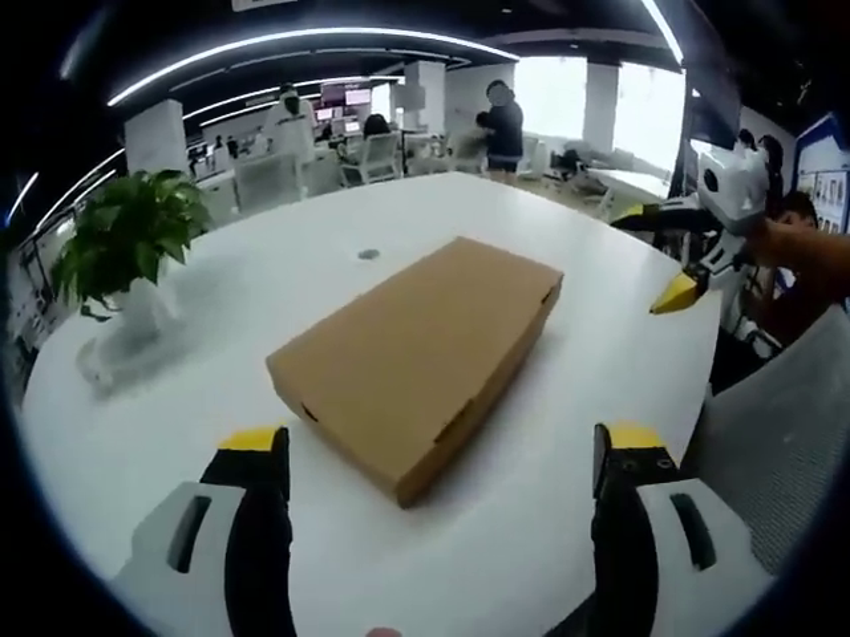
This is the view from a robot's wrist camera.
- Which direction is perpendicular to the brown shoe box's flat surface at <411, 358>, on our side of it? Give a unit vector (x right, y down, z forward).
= x=-0.01, y=-0.75, z=-0.66
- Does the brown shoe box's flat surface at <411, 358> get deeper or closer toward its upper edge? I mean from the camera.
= deeper
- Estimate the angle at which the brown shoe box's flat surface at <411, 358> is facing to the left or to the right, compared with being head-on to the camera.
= to the left by 4 degrees
